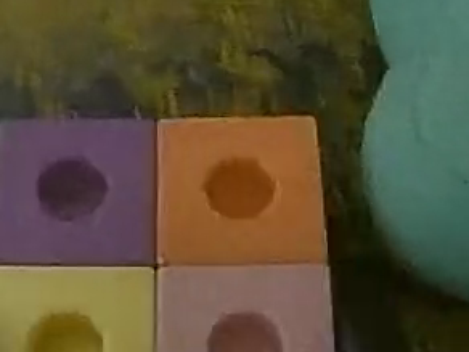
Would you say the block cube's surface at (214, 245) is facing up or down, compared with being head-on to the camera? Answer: Up.
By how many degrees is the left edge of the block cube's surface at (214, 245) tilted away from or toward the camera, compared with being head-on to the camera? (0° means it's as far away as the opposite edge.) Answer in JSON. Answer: {"direction": "toward", "degrees": 2}
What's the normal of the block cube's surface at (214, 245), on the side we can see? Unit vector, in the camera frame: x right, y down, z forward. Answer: (0.05, -0.50, -0.87)
